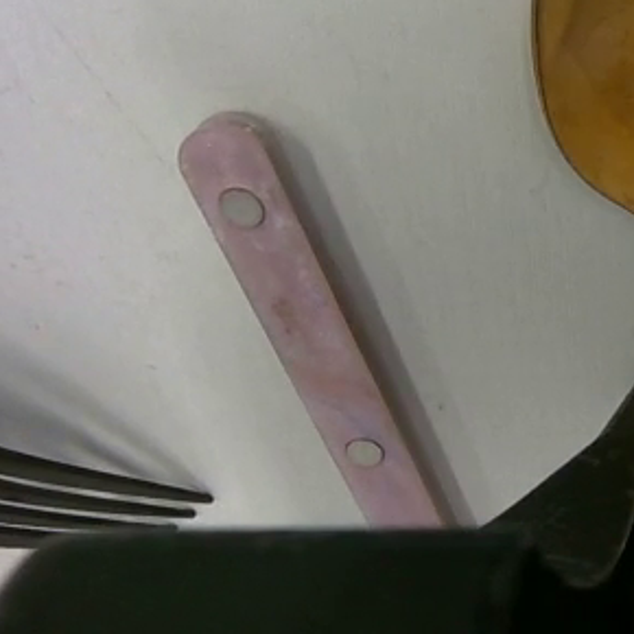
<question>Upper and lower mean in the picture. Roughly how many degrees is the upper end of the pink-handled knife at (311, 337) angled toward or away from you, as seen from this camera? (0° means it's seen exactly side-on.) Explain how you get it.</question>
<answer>Ends: upper (202, 121); lower (416, 540)
Axis, lower to upper (right, down, forward): [-0.39, -0.82, -0.42]
Result: 28° toward me</answer>
